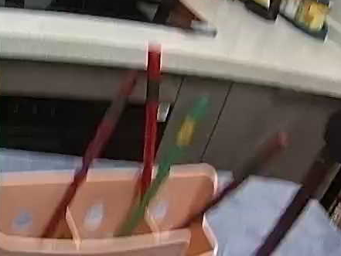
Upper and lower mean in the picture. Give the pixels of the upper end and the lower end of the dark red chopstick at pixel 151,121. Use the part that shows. 154,45 and 144,197
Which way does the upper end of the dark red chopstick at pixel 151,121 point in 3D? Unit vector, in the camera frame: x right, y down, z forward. (0.09, -0.85, -0.53)
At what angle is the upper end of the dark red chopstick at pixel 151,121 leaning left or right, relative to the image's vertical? Right by 4°
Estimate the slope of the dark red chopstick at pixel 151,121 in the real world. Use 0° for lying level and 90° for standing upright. 76°
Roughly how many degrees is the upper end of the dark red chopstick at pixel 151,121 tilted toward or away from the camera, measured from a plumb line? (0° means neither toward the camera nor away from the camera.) Toward by 3°
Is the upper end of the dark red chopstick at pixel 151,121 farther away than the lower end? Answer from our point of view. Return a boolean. False
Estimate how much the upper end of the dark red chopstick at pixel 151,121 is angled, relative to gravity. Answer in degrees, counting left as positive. 14
